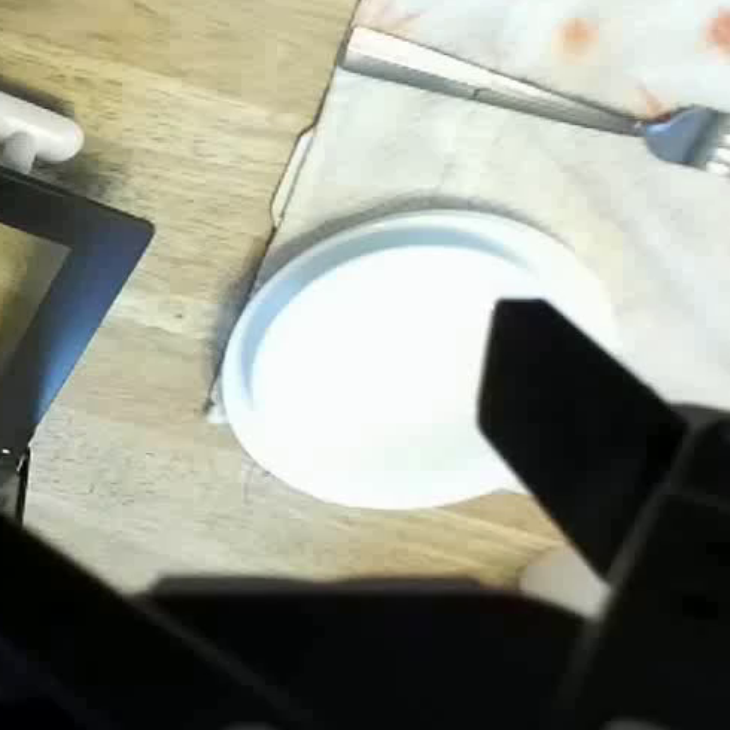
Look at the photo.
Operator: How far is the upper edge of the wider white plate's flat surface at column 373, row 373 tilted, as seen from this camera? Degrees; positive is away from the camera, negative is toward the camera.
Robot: -41
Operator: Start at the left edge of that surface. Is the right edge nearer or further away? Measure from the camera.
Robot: Further away.
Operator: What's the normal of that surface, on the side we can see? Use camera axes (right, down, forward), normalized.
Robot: (0.19, 0.64, -0.75)
